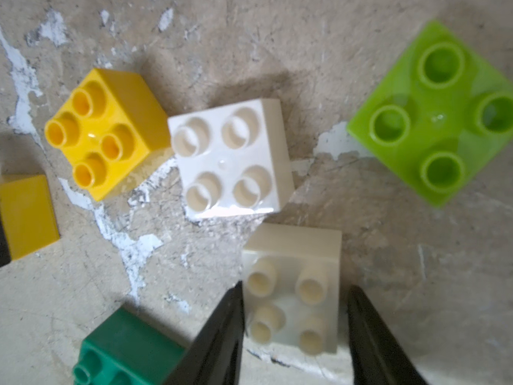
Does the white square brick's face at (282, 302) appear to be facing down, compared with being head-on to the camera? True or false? true
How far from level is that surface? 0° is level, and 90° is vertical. 7°
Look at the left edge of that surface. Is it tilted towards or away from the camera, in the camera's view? away
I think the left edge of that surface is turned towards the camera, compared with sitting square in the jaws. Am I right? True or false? false
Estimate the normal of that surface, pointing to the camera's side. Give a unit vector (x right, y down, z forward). x=-0.30, y=0.20, z=-0.93
